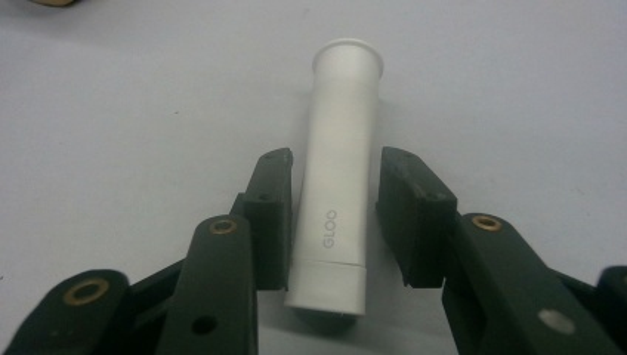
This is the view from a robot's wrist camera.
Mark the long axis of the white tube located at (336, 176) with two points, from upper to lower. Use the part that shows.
(351, 40) and (321, 310)
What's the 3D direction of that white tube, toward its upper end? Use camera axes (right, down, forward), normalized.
(0.13, -0.91, 0.40)
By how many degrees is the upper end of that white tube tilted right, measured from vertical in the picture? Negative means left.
6
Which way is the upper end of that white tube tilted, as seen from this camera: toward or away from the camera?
away
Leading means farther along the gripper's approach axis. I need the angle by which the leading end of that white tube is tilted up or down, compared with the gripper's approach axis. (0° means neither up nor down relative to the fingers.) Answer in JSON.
{"direction": "up", "degrees": 49}
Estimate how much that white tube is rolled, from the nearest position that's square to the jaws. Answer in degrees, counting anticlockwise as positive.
-10
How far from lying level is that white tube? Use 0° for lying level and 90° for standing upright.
5°
